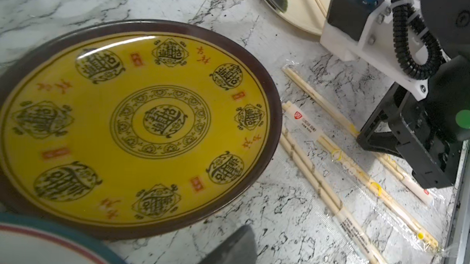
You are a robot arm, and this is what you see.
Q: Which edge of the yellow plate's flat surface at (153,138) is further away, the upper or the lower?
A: The upper edge
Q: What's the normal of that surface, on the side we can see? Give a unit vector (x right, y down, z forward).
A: [0.11, -0.40, -0.91]
